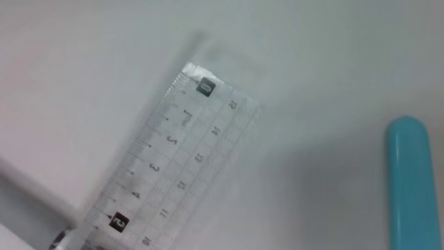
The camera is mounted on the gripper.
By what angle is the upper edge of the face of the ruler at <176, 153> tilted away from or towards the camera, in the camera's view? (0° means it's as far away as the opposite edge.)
3° away from the camera.
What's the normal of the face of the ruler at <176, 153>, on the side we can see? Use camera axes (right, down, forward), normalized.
x=-0.06, y=-0.10, z=-0.99
